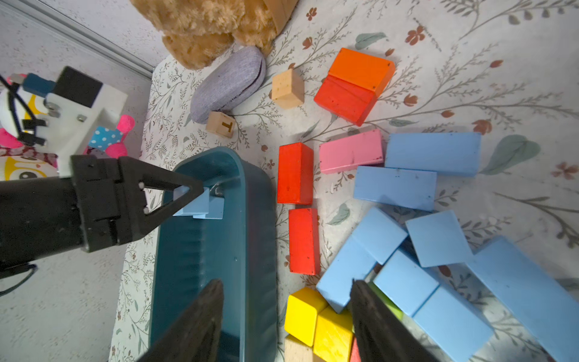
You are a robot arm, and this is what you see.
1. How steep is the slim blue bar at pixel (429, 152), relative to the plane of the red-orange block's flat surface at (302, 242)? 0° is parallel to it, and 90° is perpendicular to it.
5 degrees
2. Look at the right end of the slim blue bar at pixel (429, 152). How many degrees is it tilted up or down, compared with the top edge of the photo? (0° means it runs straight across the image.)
3 degrees down
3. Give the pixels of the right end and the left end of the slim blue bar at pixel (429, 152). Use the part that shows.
(481, 155) and (386, 150)
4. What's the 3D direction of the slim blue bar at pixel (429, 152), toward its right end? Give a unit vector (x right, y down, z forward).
(0.79, 0.14, -0.60)
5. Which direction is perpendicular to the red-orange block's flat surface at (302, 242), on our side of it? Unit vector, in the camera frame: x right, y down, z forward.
(-0.50, -0.15, -0.85)
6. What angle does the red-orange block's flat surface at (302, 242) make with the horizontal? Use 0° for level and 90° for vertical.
3 degrees
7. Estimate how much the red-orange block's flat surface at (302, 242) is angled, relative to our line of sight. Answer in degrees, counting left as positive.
27
